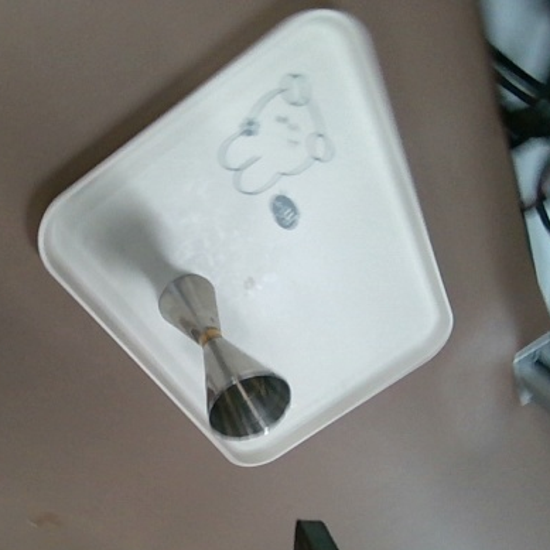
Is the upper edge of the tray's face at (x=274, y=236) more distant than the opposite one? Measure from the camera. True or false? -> false
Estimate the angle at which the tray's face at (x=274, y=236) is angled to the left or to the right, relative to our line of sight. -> 27 degrees right
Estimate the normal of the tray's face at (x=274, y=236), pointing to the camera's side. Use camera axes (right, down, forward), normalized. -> [0.42, 0.47, -0.78]
